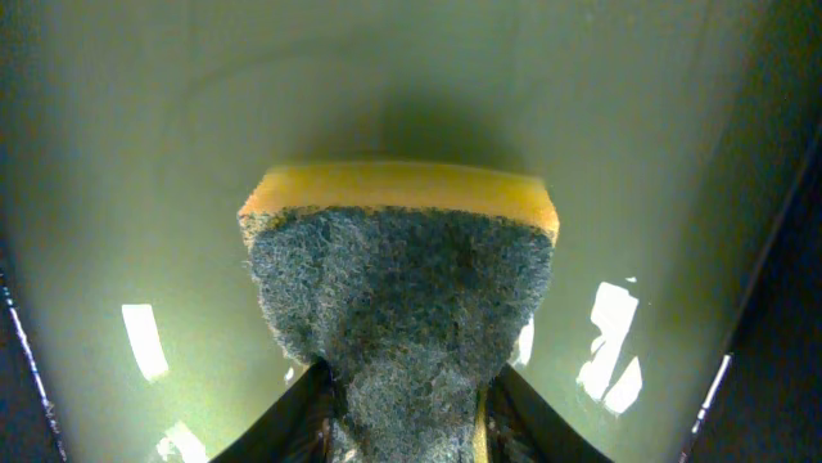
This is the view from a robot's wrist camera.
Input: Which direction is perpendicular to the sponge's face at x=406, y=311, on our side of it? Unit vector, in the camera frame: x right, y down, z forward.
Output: x=-0.05, y=0.35, z=-0.94
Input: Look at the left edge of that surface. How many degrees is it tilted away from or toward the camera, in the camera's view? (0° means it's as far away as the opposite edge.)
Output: away by 4 degrees
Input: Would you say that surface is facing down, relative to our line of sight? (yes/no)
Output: yes
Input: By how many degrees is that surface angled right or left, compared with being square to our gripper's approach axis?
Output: left by 3 degrees
